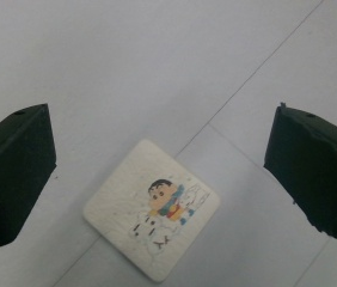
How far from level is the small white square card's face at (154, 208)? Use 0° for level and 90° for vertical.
0°.

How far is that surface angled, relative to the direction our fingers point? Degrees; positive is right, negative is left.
-2

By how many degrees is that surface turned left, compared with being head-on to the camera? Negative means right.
-1

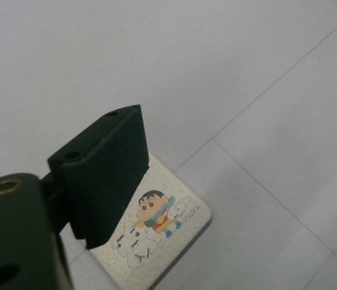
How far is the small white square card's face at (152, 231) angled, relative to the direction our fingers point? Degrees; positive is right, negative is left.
-2

